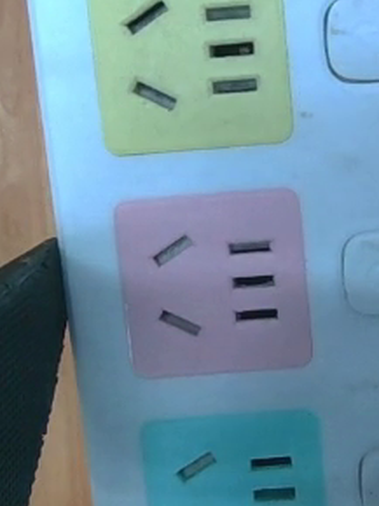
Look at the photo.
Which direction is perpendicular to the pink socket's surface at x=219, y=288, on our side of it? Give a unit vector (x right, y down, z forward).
[-0.15, 0.26, -0.95]

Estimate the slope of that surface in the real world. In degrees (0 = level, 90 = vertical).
9°

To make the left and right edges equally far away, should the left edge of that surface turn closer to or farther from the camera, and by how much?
turn it closer to the camera by 7°

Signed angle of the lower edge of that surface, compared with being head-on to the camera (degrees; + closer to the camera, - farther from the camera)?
-18

